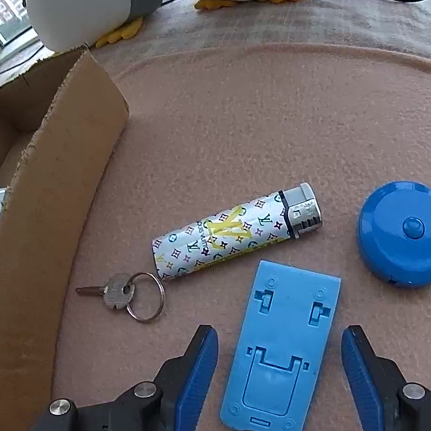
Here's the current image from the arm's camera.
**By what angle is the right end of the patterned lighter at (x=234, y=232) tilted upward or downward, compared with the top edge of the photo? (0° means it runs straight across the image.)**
Upward by 20°.

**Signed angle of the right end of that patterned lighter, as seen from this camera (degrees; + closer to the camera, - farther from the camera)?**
7

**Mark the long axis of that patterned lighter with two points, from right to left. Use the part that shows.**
(x=317, y=202) and (x=153, y=263)

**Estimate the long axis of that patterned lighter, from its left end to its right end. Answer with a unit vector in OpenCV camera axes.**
(0.93, -0.35, -0.15)

